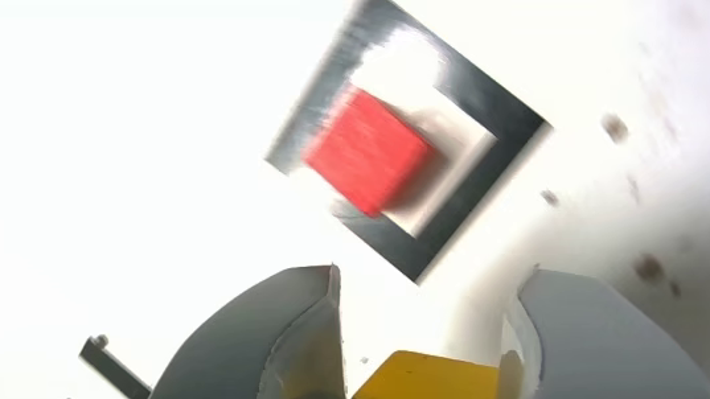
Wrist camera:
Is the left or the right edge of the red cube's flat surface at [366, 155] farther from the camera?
left
